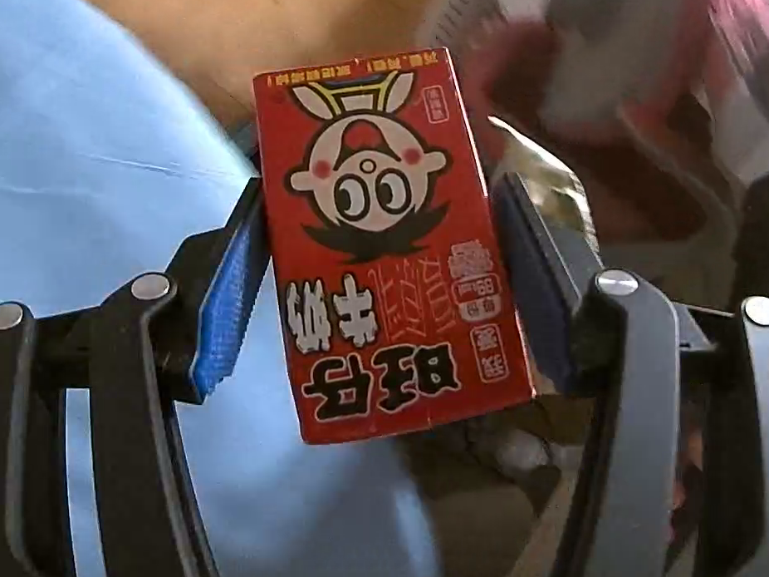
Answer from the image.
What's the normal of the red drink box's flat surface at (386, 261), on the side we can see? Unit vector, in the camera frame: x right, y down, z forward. x=0.00, y=-0.09, z=-1.00
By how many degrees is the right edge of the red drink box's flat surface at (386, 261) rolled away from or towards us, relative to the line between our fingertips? towards us by 1°
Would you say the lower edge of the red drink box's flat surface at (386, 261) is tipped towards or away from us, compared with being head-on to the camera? towards us
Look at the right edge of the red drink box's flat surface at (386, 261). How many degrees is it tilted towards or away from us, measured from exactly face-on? 0°
